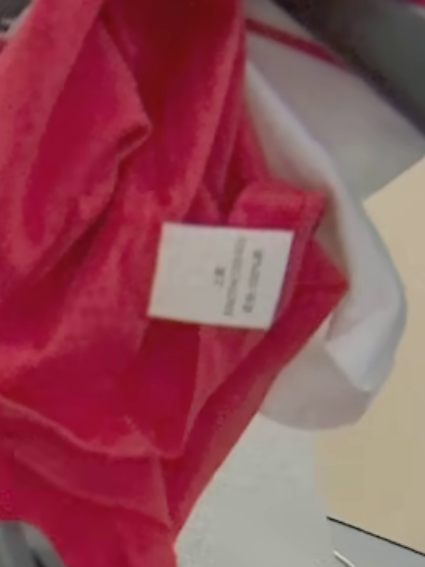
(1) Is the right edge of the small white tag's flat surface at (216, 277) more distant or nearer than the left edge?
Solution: more distant
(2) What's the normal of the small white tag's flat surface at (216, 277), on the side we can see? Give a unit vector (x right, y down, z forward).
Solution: [0.36, 0.03, -0.93]
